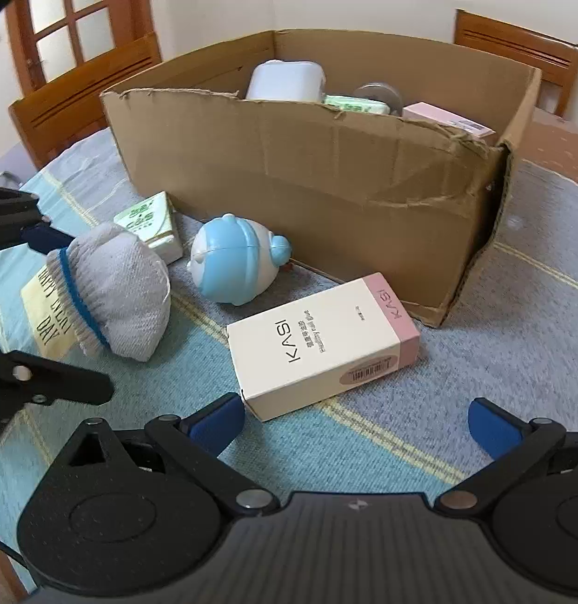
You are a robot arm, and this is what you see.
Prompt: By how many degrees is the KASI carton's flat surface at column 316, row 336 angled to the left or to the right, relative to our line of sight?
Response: 8 degrees to the left

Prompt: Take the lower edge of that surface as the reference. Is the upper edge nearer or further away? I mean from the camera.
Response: Further away

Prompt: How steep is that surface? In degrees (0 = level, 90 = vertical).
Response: 2 degrees

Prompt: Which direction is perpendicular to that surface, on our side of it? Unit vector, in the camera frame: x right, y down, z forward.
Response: x=-0.18, y=-0.60, z=-0.78

